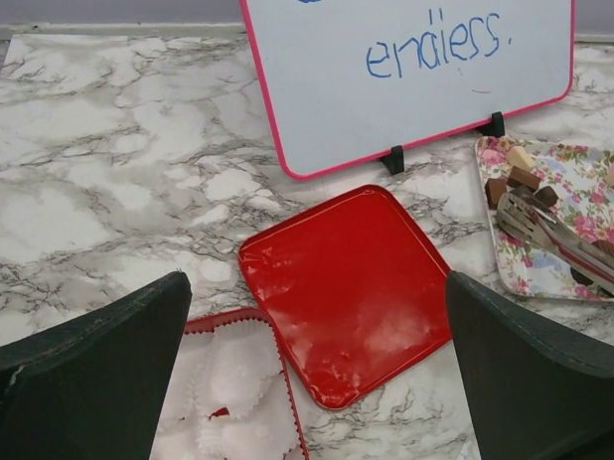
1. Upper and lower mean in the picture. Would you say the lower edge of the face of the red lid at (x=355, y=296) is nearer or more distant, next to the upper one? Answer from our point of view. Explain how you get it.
Normal (right, down, forward): (0.07, -0.48, -0.87)
Result: Nearer
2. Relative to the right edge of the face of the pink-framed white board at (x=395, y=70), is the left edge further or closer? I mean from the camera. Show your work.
Normal (right, down, forward): (0.33, 0.30, -0.89)
Result: Closer
